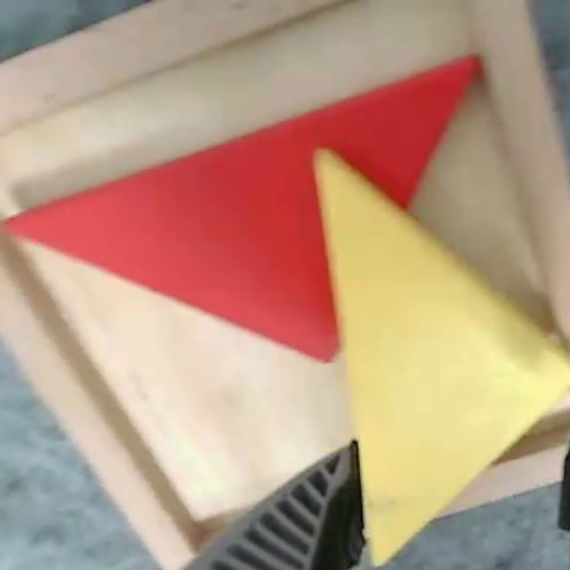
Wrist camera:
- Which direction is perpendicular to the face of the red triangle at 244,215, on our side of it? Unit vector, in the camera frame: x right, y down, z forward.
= x=-0.20, y=0.38, z=-0.90
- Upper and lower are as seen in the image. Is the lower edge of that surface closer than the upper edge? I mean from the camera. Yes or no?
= No.
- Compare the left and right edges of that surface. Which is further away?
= The left edge.
